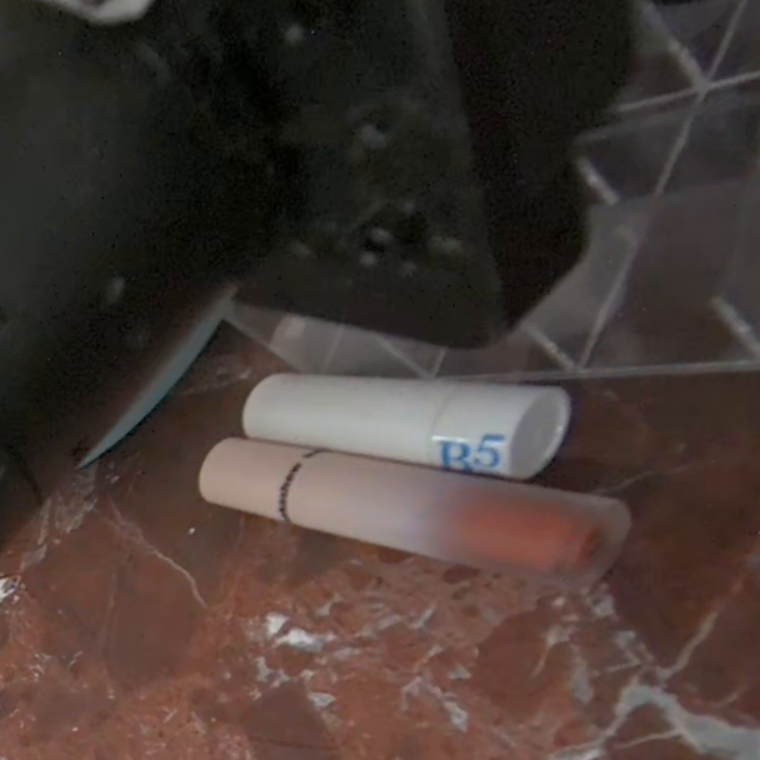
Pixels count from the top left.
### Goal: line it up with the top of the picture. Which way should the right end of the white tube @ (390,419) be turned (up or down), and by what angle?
Turn it 6° up.

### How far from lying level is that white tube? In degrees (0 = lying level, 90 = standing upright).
1°.

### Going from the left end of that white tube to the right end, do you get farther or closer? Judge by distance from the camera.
Closer.

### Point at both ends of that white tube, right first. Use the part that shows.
(563,437) and (245,404)

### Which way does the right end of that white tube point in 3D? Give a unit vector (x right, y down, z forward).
x=0.82, y=0.16, z=-0.55

